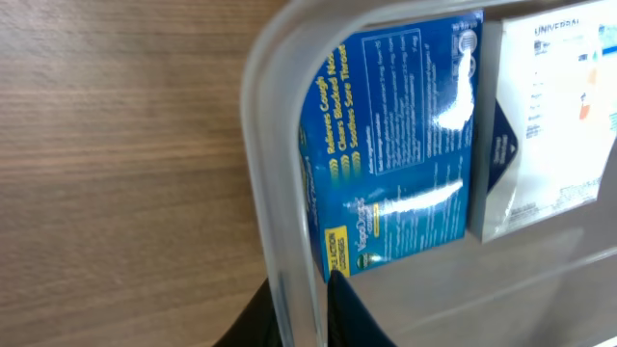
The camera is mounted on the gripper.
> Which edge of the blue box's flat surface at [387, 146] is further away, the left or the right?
right
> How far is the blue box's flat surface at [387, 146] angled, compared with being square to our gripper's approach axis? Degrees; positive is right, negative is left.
17
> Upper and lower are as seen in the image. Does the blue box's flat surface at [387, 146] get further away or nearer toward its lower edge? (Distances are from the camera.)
further away
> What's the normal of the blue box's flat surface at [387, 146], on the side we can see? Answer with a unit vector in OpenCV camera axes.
(0.28, 0.31, -0.91)
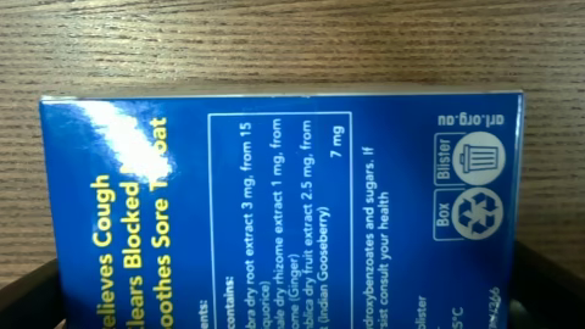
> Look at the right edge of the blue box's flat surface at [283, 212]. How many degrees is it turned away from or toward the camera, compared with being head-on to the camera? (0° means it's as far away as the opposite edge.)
4 degrees toward
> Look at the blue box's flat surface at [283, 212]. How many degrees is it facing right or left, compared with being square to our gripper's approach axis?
0 degrees
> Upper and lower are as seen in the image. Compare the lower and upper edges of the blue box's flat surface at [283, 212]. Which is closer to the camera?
upper
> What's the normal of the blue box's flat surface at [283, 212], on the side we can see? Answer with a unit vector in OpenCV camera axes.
(-0.04, 0.24, -0.97)
